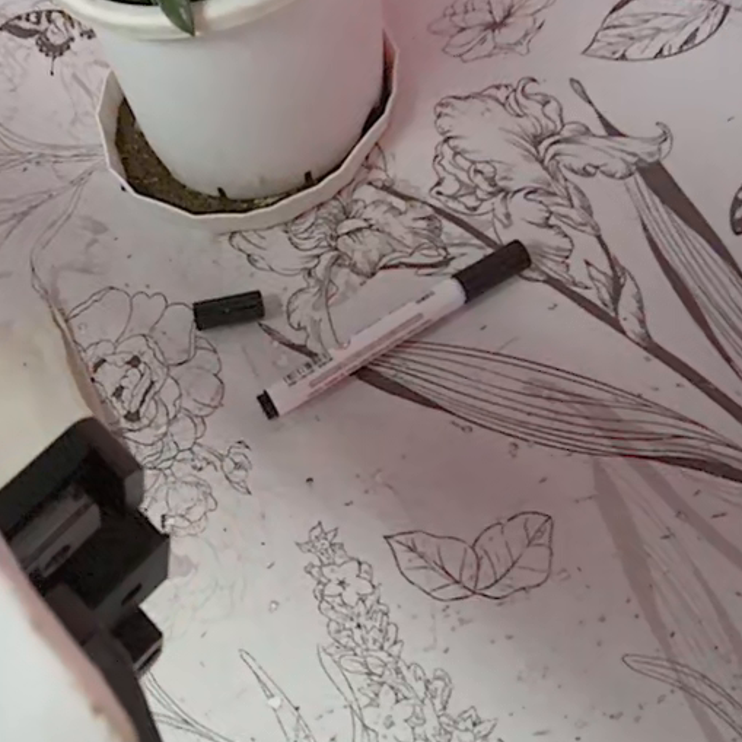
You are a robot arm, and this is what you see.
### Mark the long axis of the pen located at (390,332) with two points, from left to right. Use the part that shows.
(263,411) and (526,247)

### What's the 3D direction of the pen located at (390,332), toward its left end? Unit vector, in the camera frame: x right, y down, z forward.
x=-0.84, y=0.51, z=-0.18

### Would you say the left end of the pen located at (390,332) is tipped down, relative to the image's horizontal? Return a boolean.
True

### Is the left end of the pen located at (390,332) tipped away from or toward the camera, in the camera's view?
Toward

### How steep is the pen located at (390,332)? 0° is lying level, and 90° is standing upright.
0 deg

